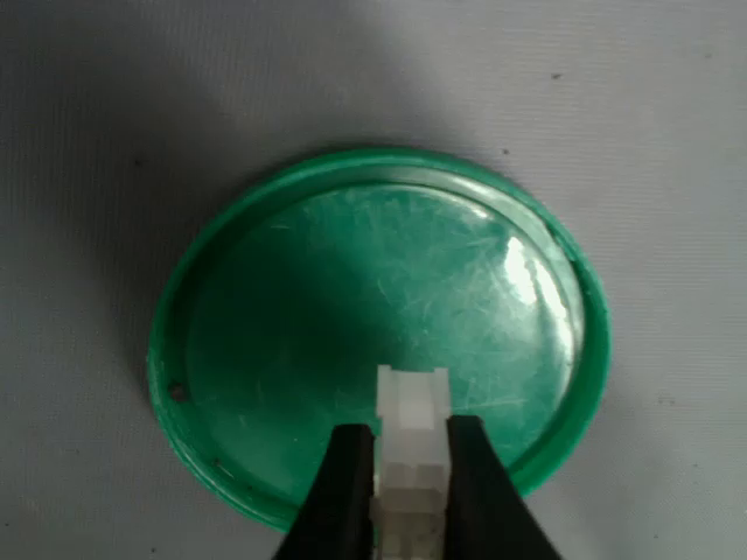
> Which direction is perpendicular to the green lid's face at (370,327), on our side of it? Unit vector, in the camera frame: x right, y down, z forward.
x=0.08, y=0.45, z=-0.89
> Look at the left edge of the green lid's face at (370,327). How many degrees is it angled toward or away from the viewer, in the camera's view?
5 degrees toward the viewer
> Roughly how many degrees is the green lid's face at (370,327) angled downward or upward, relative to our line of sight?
31 degrees downward
